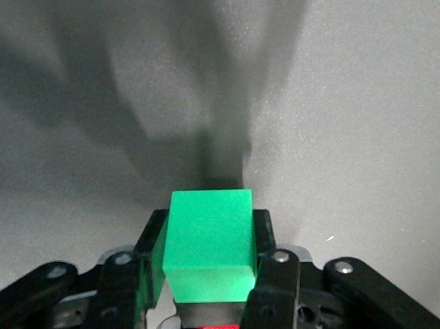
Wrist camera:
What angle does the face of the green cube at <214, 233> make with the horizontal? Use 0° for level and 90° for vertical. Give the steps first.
Normal (right, down, forward): (-0.03, -0.67, -0.74)
Up: (0.06, 0.72, -0.69)
Result: 89 deg

